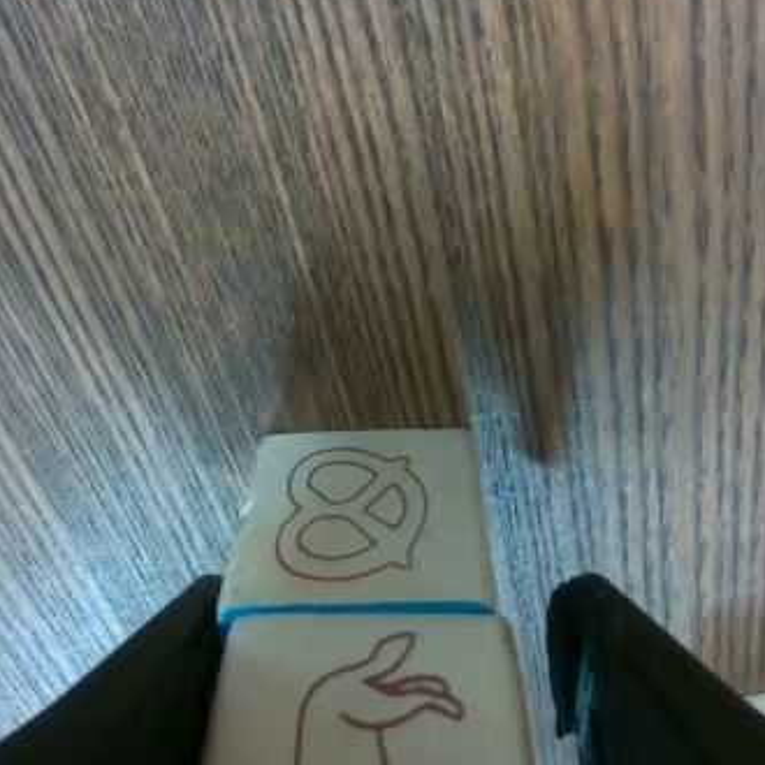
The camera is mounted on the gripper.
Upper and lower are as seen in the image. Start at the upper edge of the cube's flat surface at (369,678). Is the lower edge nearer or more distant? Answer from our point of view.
Nearer.
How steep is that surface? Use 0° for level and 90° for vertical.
86°.
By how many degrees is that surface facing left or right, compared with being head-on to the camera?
Left by 7°.
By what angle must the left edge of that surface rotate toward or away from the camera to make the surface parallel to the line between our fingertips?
Turn it toward the camera by 4°.
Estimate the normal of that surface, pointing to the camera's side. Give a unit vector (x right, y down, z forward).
[-0.08, -0.80, -0.59]
